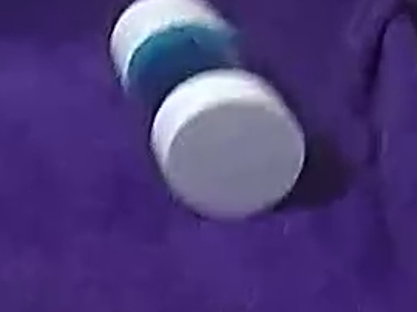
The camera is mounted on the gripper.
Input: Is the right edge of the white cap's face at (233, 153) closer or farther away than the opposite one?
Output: Farther away.
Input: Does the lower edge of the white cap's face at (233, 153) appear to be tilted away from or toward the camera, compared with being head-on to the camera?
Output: Away from the camera.
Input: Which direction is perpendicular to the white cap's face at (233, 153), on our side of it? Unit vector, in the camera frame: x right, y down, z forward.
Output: (0.18, 0.43, -0.89)
